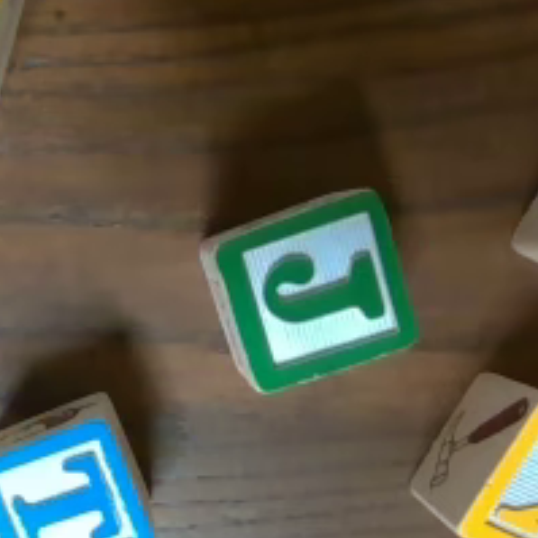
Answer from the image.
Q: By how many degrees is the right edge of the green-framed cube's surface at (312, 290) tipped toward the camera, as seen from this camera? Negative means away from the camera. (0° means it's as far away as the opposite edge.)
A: -11
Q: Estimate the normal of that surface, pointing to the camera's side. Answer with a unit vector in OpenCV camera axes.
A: [0.15, 0.04, -0.99]
